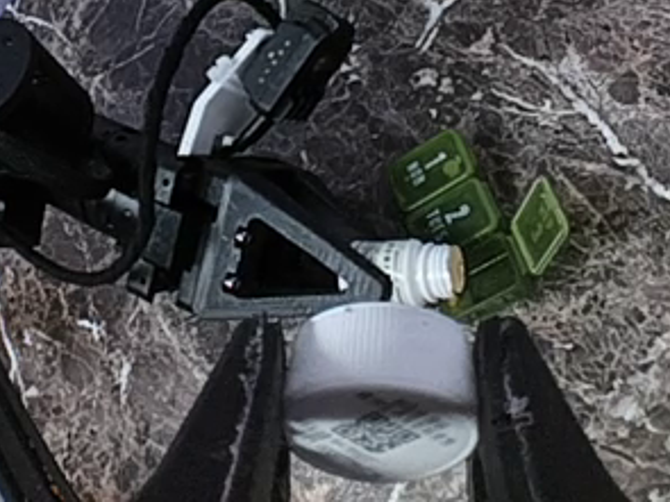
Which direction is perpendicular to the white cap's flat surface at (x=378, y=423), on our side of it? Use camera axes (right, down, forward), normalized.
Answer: [-0.08, 0.68, -0.73]
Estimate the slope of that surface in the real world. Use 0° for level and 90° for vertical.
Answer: 64°.
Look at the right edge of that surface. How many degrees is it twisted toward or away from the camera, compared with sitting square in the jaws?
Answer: Toward the camera by 2°.
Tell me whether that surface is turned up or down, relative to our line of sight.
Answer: Down.
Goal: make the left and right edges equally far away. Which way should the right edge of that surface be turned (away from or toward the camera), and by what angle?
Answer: Turn it away from the camera by 3°.
